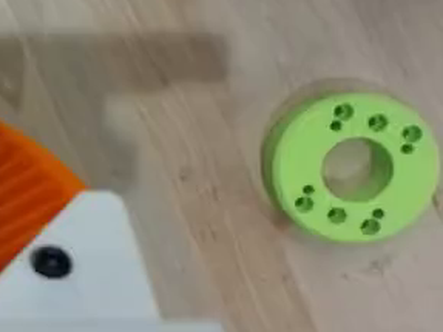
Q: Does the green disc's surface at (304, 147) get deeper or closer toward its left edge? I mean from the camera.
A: Closer
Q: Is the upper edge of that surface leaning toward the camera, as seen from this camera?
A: Yes
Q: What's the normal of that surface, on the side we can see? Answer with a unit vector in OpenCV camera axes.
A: [0.29, 0.20, -0.93]
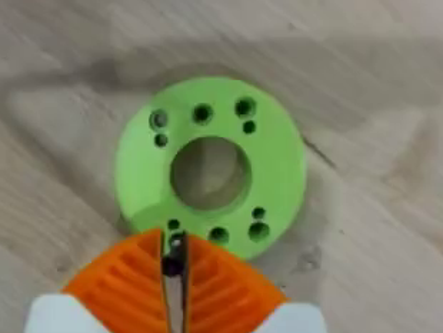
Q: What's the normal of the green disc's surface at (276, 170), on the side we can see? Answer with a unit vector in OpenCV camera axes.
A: [0.09, 0.16, -0.98]
